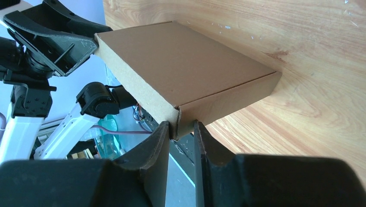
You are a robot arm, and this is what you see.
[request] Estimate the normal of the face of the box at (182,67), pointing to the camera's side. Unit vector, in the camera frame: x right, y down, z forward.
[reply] (0.07, -0.78, -0.62)
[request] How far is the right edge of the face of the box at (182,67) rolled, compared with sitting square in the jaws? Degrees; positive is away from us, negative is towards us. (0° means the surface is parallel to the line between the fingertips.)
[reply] 5
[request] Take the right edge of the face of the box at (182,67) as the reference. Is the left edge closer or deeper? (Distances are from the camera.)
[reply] Closer.
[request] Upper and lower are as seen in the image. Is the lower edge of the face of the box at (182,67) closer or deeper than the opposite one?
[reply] Closer.
